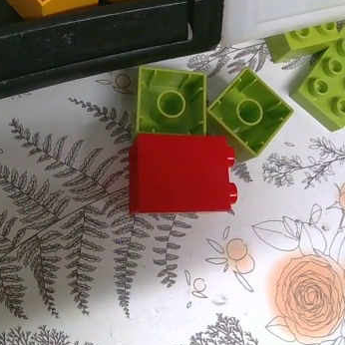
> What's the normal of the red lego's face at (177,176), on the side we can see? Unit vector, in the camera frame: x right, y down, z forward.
(0.22, -0.12, -0.97)
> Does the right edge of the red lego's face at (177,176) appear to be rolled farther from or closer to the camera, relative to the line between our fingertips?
Farther
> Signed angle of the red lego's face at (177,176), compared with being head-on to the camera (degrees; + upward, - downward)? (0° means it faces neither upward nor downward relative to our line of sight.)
6
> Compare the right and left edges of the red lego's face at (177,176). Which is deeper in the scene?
Right
